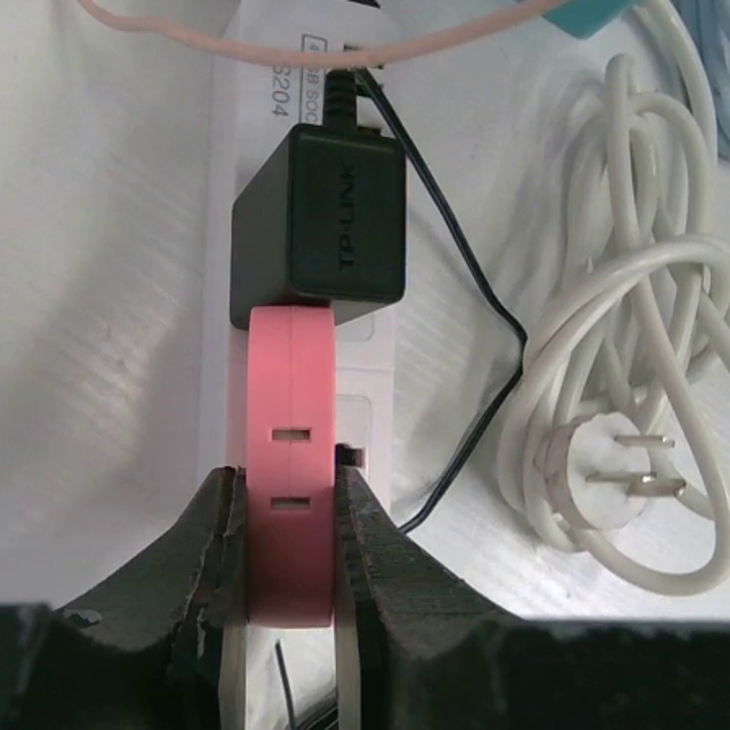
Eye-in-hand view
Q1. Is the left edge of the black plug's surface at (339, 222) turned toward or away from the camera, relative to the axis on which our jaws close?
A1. toward the camera

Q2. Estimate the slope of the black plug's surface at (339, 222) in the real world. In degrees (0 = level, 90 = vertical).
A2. 4°

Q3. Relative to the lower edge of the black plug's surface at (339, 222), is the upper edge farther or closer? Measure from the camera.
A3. farther

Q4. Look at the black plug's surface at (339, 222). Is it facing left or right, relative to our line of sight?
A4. right

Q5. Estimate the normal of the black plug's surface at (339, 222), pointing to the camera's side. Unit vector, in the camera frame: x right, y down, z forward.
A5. x=0.41, y=-0.14, z=-0.90

